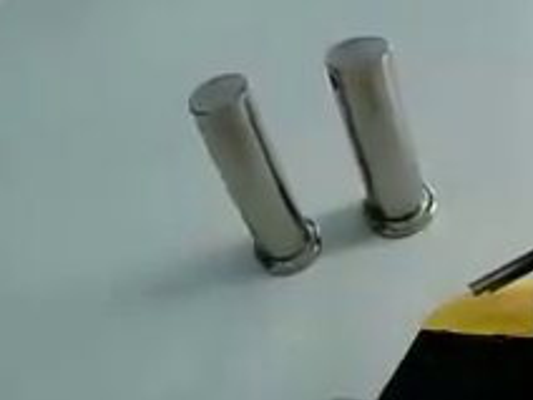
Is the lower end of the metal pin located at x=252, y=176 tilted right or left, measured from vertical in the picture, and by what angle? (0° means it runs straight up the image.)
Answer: 25° right
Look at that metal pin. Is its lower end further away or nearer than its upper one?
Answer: further away
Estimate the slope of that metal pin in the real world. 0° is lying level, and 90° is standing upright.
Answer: 89°
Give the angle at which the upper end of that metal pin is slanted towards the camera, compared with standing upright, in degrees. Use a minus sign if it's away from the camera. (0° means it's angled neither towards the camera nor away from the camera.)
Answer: -1
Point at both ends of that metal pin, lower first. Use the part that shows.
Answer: x=301, y=269 and x=211, y=79
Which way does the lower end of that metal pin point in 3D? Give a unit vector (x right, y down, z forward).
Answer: (0.35, 0.70, 0.63)
